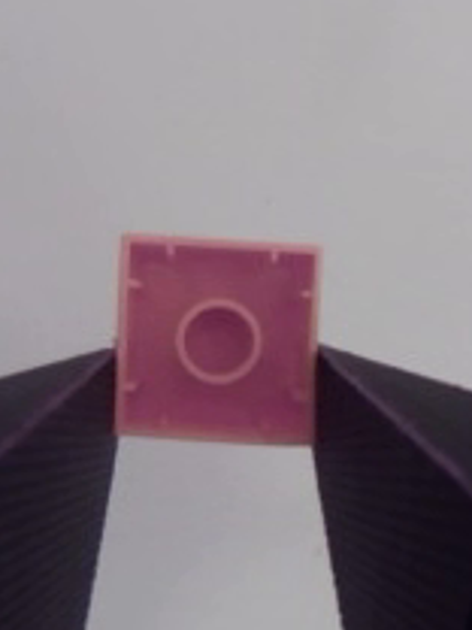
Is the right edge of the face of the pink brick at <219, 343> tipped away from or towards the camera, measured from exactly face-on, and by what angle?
Towards the camera by 3°
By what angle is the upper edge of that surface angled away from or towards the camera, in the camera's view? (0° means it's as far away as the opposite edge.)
Towards the camera by 4°
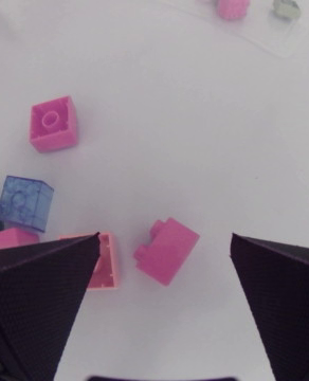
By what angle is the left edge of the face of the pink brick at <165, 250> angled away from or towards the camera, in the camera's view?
Towards the camera by 3°
